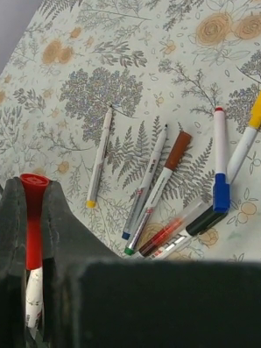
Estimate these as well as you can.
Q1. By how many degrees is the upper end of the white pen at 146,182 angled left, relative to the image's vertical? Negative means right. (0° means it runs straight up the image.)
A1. -20

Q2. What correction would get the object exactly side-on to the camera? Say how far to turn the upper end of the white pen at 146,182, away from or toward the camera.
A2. Turn it toward the camera by 5 deg

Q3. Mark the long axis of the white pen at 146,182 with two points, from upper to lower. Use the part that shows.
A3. 166,125 and 125,239

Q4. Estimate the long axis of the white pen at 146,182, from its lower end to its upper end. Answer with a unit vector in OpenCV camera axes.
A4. [0.34, -0.94, 0.08]

